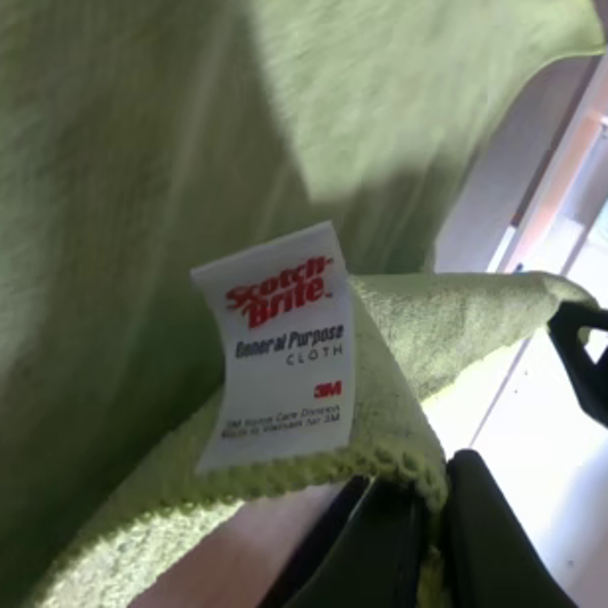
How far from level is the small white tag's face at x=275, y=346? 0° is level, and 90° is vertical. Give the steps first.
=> Normal (right, down, forward): x=-0.37, y=-0.59, z=-0.72
Up: x=0.82, y=0.47, z=-0.33
Result: 70°.
